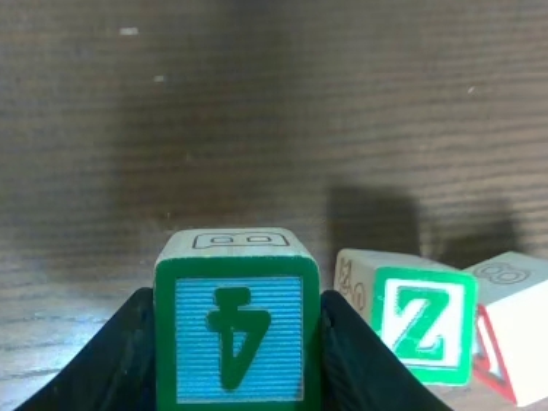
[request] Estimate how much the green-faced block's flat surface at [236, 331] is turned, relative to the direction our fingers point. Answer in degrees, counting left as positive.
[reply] 0
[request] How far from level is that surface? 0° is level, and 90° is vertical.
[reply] 8°
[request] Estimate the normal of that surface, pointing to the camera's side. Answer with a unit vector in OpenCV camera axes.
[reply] x=0.08, y=-0.01, z=-1.00
